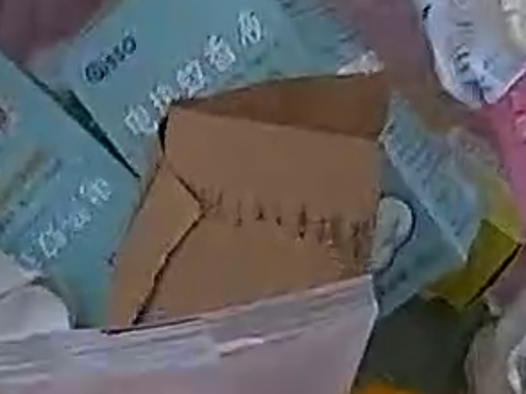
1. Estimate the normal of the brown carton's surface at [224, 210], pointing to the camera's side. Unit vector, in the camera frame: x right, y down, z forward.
(0.03, -0.19, -0.98)
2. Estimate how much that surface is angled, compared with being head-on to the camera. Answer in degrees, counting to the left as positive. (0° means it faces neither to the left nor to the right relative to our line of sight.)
0
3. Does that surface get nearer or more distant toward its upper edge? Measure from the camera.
More distant.
